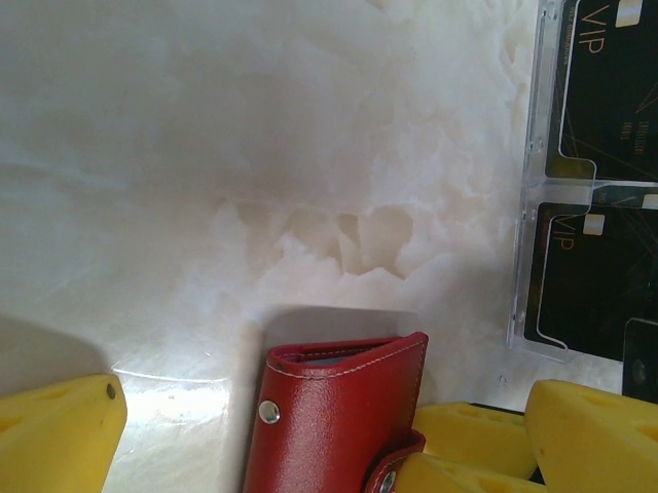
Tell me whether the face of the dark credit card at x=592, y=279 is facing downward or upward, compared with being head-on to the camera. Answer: Downward.
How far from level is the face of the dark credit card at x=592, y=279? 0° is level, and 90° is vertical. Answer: 69°.
